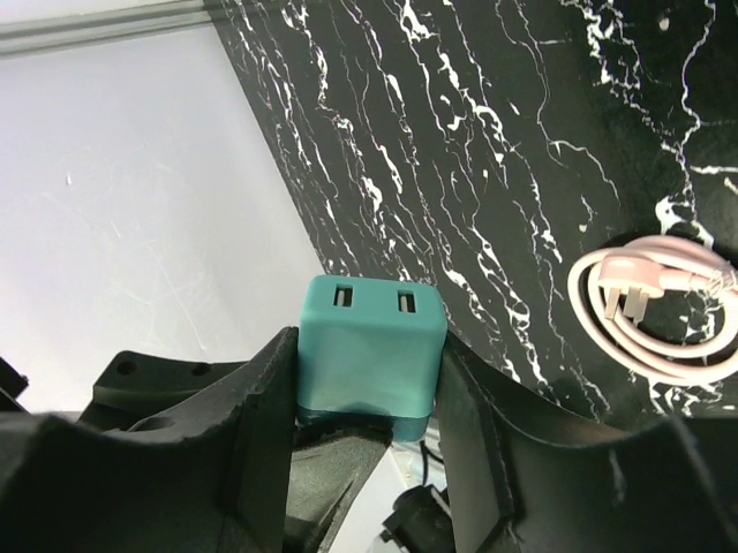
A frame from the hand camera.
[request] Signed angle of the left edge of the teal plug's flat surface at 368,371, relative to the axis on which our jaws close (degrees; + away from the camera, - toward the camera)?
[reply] -1
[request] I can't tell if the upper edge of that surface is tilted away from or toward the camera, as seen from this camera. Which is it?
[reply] toward the camera
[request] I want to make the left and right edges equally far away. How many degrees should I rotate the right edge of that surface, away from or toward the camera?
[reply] 0°
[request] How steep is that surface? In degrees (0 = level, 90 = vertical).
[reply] 56°
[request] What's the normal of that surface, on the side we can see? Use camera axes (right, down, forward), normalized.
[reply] (0.01, 0.38, -0.92)
